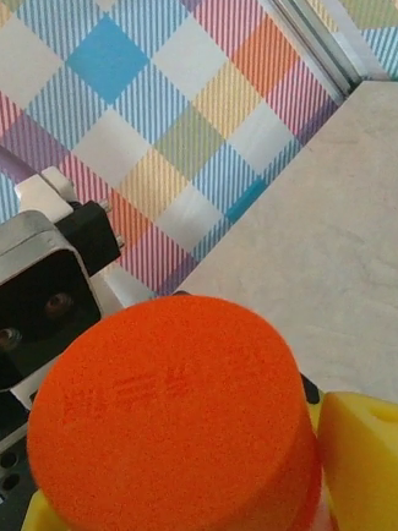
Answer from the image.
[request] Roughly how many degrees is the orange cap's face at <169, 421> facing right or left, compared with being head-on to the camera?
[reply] 12 degrees left
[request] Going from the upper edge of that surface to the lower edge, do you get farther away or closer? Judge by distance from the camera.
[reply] closer
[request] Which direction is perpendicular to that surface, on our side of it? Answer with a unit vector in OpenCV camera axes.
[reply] (-0.14, -0.72, -0.68)
